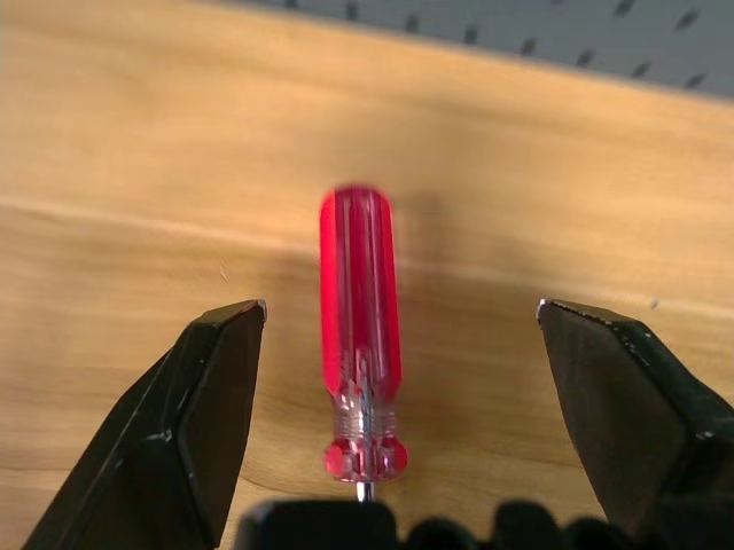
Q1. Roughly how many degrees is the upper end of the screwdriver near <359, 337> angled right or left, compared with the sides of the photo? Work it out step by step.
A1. Ends: upper <355, 186>; lower <364, 501>
Result: 2 degrees left

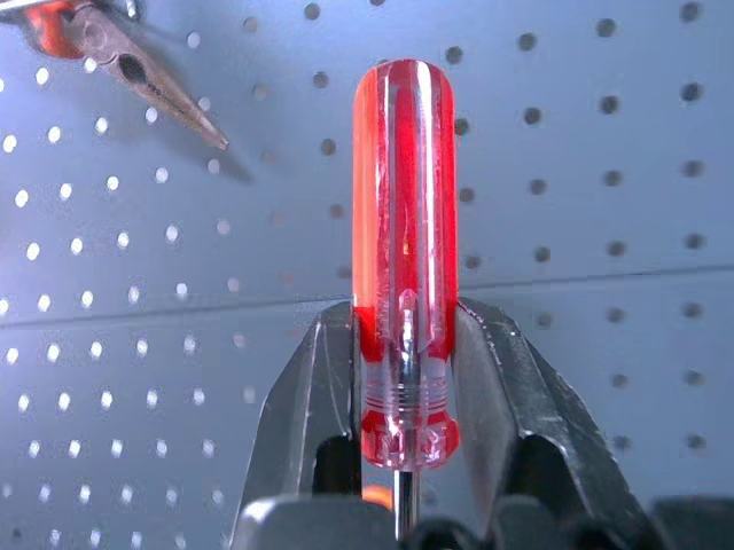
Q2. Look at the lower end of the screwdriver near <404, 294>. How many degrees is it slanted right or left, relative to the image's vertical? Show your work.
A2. Ends: lower <409, 538>; upper <399, 60>
Result: 1 degree right

